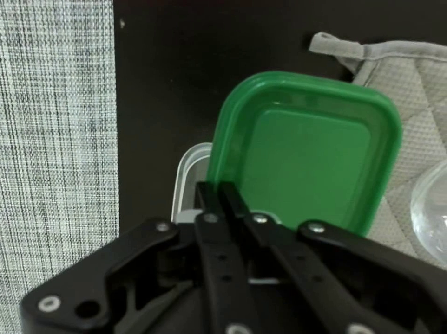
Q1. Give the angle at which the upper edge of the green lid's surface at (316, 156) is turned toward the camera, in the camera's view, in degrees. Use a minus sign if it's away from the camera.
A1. 18

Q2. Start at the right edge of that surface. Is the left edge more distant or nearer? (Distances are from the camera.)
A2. Nearer

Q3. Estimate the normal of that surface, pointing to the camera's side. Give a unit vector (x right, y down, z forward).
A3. [0.23, 0.31, -0.92]

